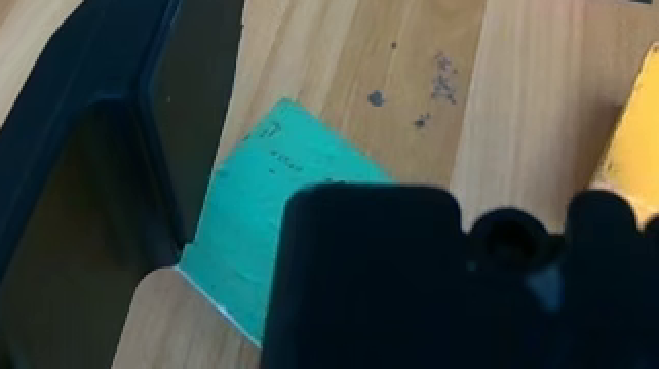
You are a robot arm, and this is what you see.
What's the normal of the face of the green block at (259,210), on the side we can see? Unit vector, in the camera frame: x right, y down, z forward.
[-0.13, -0.31, -0.94]
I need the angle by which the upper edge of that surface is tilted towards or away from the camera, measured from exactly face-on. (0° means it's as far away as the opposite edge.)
away from the camera by 17 deg
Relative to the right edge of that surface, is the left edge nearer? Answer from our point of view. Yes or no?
no
